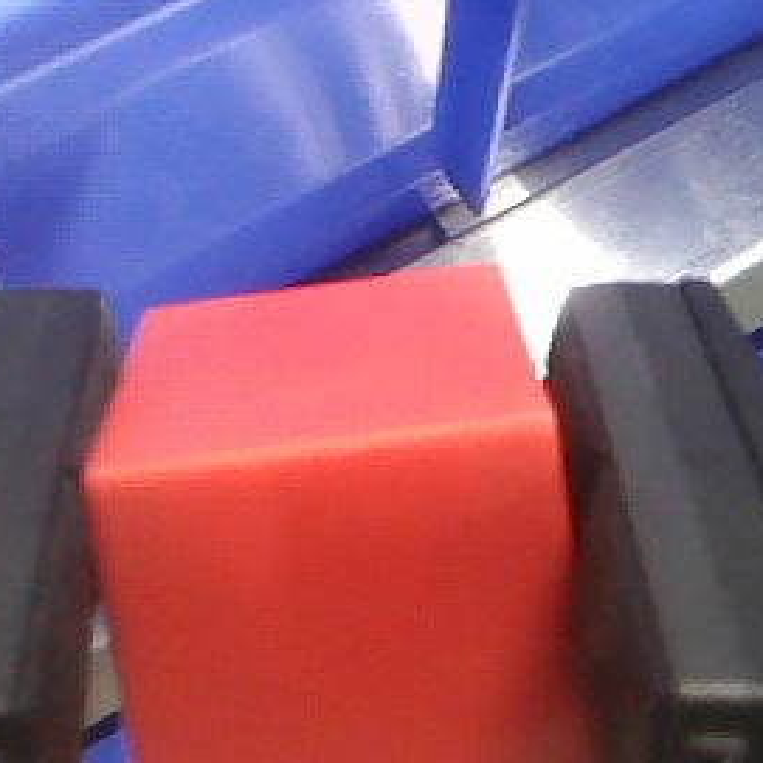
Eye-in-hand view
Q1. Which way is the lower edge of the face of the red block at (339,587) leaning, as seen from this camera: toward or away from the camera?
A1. Away

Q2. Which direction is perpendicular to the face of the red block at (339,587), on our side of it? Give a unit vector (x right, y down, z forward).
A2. [0.10, 0.42, -0.90]

